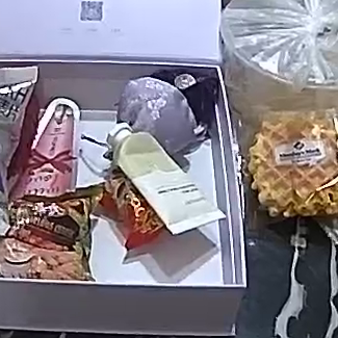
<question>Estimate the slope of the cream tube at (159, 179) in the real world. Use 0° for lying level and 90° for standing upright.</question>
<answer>9 deg</answer>
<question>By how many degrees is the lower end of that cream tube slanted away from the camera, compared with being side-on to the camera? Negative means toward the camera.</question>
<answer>-21</answer>
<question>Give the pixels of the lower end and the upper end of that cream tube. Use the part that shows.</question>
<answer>(204, 231) and (113, 128)</answer>
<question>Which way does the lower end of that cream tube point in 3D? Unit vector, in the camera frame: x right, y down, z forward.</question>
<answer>(0.62, 0.69, -0.36)</answer>
